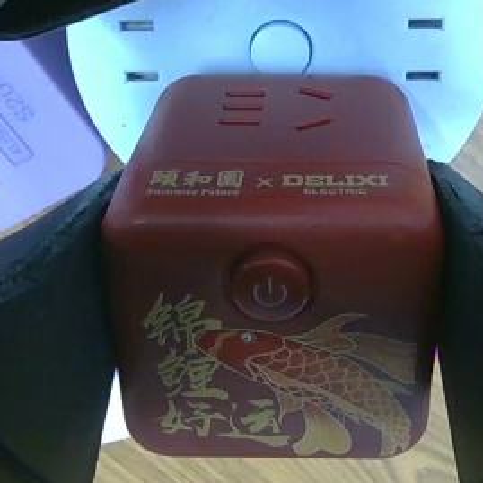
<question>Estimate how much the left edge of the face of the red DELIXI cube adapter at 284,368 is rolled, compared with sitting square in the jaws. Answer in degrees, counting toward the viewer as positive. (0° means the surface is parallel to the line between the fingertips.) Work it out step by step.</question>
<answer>Normal (right, down, forward): x=-0.09, y=0.50, z=-0.86
Line between the fingertips: x=1.00, y=0.00, z=-0.10
Result: -1</answer>
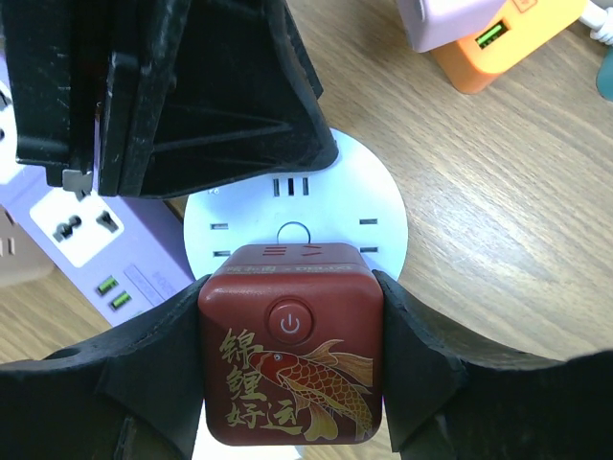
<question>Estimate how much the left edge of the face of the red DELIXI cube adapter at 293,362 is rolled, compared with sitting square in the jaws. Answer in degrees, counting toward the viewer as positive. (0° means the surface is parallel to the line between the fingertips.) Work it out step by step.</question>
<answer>Normal (right, down, forward): x=-0.01, y=0.06, z=-1.00
Line between the fingertips: x=1.00, y=-0.01, z=-0.01
Result: 0</answer>
